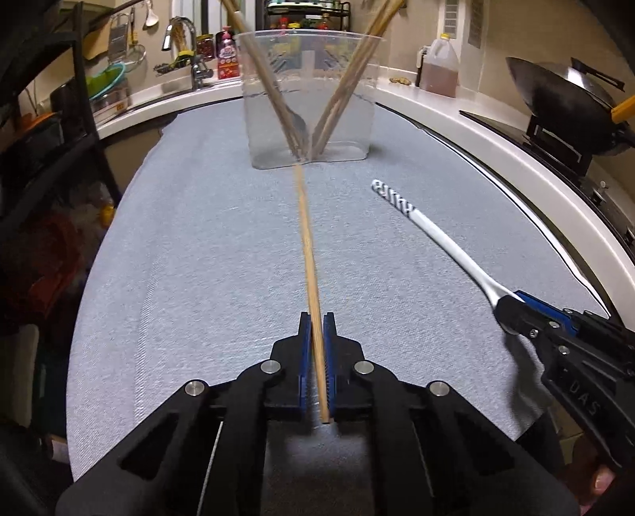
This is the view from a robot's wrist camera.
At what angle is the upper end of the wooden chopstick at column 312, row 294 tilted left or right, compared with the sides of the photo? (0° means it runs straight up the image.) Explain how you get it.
Ends: upper column 299, row 163; lower column 327, row 422
Result: 6° left
